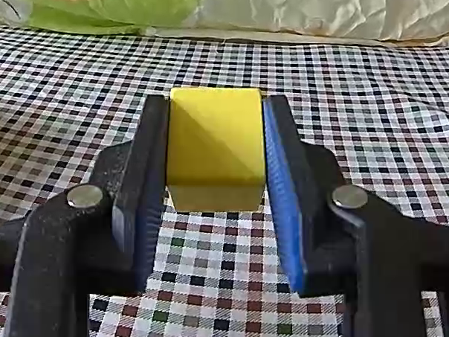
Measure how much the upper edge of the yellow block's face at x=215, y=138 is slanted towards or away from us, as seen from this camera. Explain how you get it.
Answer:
Normal (right, down, forward): (0.02, -0.29, -0.96)
Result: Away by 20°.
